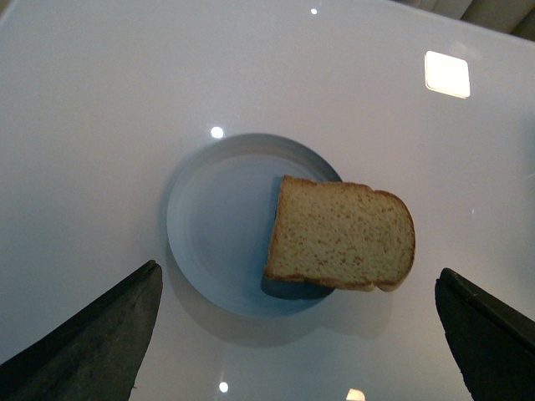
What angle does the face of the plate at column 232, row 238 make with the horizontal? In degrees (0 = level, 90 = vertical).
1°

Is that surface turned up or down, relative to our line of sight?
up

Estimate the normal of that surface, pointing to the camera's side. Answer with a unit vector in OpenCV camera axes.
(0.17, -0.39, -0.90)

